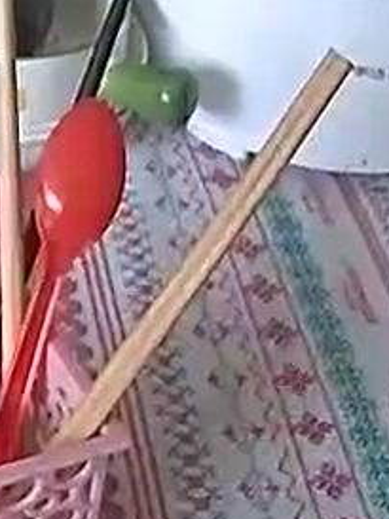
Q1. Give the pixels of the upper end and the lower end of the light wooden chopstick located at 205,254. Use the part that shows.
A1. 341,54 and 62,450

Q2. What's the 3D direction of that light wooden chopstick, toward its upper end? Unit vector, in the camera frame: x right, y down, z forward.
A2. (0.57, -0.79, -0.24)

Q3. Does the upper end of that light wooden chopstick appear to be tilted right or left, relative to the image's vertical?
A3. right

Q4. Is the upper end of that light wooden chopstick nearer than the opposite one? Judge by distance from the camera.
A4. yes

